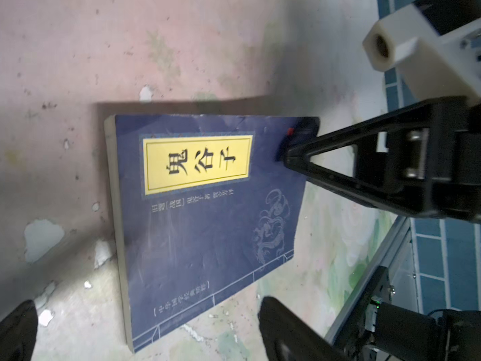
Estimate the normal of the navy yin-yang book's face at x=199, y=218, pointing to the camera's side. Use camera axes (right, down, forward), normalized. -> x=0.80, y=0.14, z=-0.59
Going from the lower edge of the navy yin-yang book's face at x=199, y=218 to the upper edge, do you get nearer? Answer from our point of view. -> yes
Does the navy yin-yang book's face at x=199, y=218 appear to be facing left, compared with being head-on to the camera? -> no
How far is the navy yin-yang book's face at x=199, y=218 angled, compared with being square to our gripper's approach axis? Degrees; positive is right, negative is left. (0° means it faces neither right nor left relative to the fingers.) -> 31
